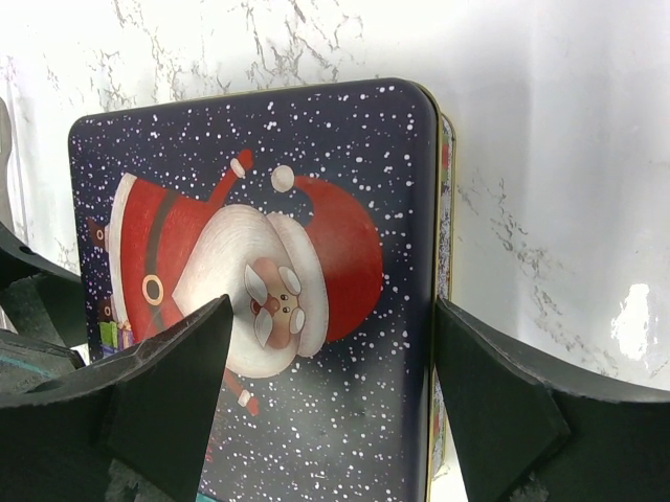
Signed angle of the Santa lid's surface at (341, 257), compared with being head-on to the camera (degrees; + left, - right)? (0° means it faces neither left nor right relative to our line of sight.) 23
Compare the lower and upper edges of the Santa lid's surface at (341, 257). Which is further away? Lower
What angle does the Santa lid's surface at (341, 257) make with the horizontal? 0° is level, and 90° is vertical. 7°
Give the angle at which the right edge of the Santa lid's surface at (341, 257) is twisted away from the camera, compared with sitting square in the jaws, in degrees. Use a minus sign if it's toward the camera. -24
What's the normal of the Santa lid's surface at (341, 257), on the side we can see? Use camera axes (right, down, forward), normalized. (-0.41, 0.13, -0.90)
